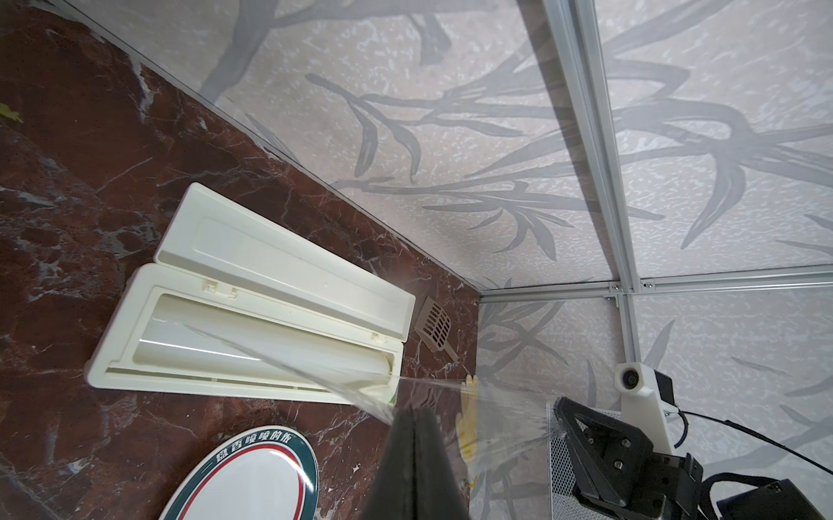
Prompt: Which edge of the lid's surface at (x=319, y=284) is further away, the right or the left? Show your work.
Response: Normal (right, down, forward): x=0.75, y=0.00, z=-0.66
Result: The right edge.

